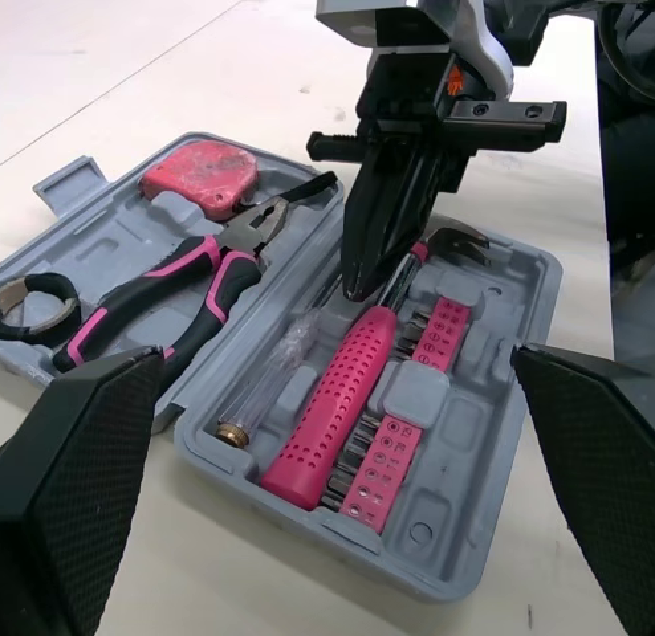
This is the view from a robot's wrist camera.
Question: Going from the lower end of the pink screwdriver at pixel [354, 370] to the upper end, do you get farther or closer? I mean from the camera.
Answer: farther

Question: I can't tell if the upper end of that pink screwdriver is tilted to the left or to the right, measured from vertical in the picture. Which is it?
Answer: right

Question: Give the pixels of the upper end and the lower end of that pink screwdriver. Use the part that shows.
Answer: [421, 241] and [285, 501]

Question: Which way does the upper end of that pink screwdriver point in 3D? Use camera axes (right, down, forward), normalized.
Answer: [0.41, -0.66, 0.64]

